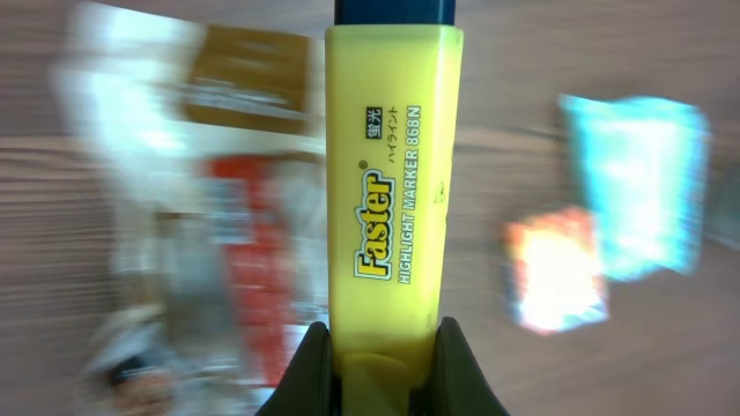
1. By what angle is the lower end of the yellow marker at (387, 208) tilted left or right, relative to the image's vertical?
0°.
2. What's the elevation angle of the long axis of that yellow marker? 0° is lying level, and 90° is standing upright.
6°.
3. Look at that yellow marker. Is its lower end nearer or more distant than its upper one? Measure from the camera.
More distant.
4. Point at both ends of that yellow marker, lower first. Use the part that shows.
(386, 415) and (388, 0)
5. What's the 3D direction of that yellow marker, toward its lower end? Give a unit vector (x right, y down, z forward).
(0.01, 0.96, 0.27)
